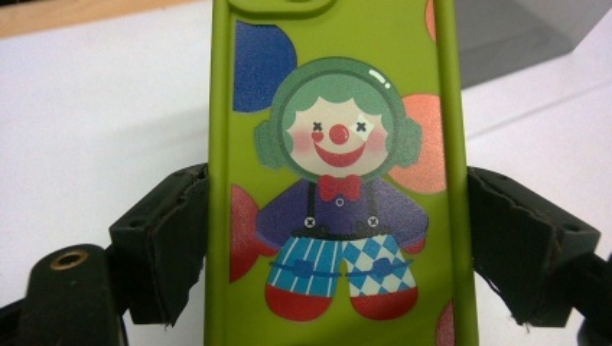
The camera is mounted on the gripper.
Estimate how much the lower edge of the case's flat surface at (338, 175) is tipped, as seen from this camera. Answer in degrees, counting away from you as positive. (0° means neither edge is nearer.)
-7

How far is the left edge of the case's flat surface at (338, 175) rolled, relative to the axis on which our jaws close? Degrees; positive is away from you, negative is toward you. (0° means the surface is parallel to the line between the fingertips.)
0

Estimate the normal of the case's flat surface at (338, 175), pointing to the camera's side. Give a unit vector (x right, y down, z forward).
(0.00, -0.12, -0.99)

